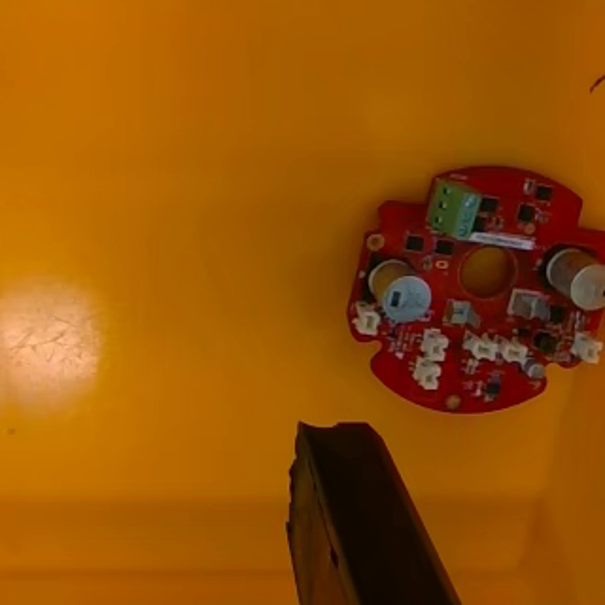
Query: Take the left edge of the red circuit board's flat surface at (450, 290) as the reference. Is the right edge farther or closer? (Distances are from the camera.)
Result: farther
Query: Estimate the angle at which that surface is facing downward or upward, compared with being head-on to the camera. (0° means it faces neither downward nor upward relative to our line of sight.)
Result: 24 deg down
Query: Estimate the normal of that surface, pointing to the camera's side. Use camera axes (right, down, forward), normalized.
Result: (0.25, 0.40, -0.88)
